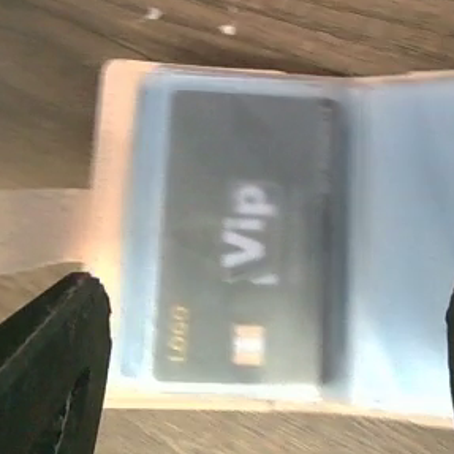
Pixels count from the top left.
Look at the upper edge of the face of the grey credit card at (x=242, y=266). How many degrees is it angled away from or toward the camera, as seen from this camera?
4 degrees toward
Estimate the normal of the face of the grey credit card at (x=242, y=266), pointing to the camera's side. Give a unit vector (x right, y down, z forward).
x=-0.02, y=0.02, z=-1.00
